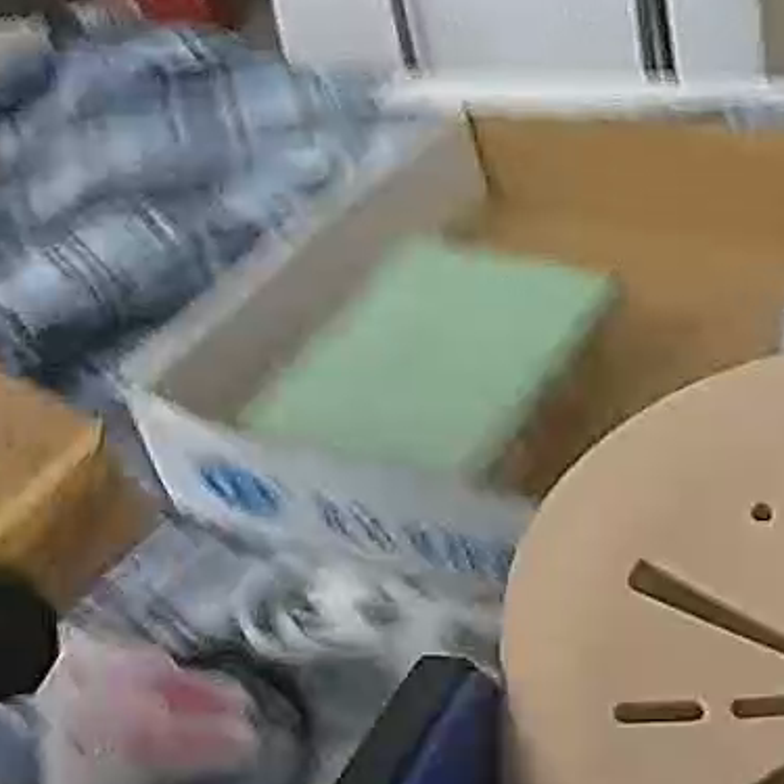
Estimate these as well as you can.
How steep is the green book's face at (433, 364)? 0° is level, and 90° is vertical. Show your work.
Normal (right, down, forward): (-0.22, -0.76, -0.61)
Up: (-0.23, -0.80, -0.55)
Result: 4 degrees
